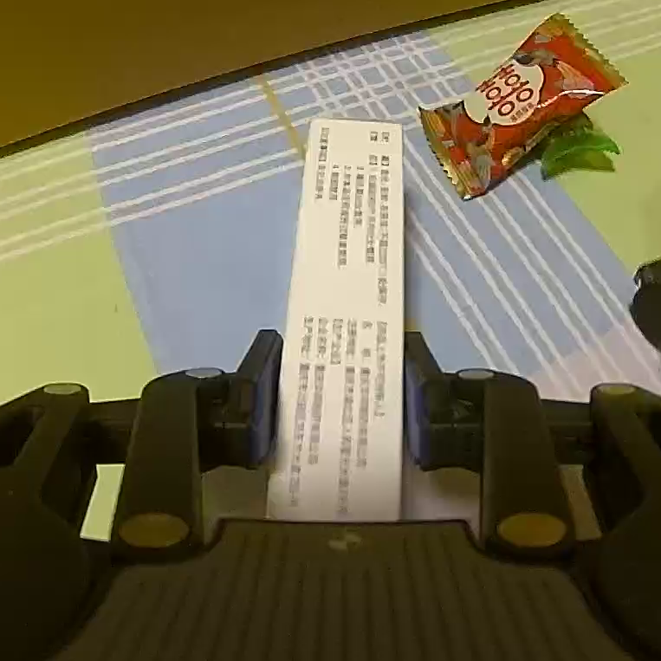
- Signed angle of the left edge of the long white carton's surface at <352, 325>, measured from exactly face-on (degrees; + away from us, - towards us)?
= -4
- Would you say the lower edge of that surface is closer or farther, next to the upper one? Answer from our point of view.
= closer
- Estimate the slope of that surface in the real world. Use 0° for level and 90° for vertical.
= 1°
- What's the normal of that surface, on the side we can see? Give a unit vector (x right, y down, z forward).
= [0.03, -0.41, -0.91]
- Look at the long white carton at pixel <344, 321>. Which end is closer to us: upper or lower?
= the lower end
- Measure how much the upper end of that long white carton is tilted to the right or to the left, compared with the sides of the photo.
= 2° to the right
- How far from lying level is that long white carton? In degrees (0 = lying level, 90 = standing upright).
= 0°
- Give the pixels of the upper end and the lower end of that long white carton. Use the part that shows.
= <350, 118> and <339, 522>
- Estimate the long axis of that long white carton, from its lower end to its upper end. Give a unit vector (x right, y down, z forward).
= [0.03, -0.91, 0.41]
